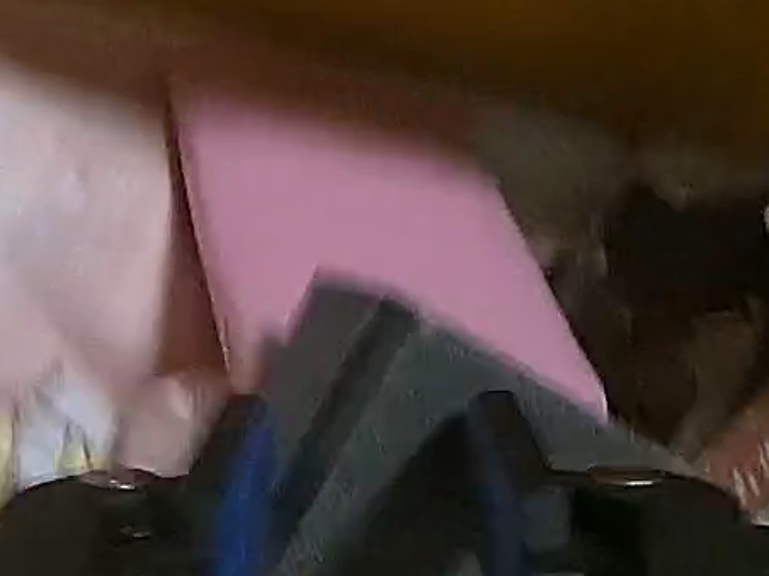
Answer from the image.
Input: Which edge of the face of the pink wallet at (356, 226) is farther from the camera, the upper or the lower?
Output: upper
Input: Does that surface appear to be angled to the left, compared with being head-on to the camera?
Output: nope
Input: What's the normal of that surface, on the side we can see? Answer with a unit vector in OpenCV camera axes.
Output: [0.42, -0.60, -0.69]
